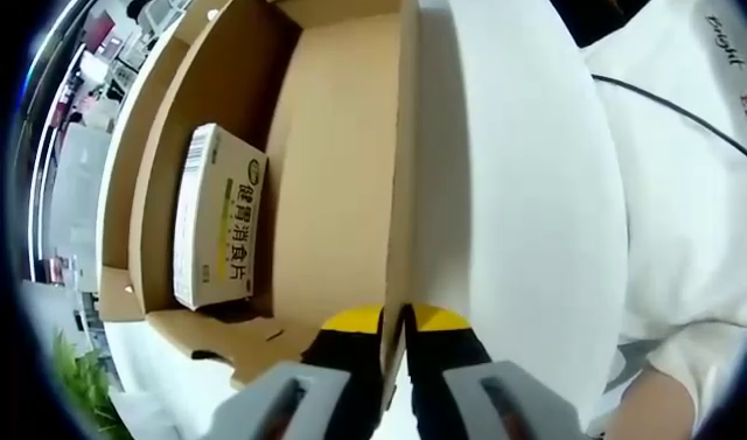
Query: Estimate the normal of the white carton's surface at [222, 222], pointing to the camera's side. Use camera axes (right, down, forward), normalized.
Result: [0.97, 0.04, -0.26]
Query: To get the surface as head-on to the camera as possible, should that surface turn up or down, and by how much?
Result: Turn it 5° up
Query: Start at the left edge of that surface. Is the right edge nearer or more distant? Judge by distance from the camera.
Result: More distant
